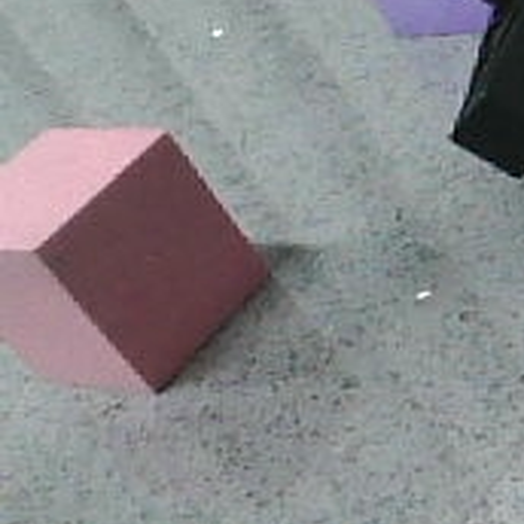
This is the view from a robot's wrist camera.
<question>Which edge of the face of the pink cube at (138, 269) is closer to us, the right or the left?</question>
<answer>Left.</answer>
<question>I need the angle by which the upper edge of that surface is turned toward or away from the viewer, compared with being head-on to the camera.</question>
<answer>Toward by 4°.</answer>
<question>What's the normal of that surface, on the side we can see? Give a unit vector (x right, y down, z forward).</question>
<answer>x=0.60, y=0.06, z=-0.80</answer>
